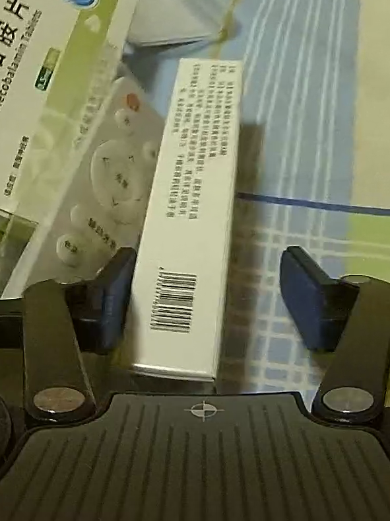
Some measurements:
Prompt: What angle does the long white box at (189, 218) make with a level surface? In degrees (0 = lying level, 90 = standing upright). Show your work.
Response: Ends: lower (167, 379); upper (211, 57)
Axis, upper to lower (right, down, forward): (-0.10, 0.85, -0.51)
Up: (-0.05, -0.46, -0.89)
Result: 4 degrees.

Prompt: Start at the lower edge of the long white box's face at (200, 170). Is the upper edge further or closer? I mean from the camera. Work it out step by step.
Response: Normal (right, down, forward): (-0.04, -0.47, -0.88)
Result: Further.

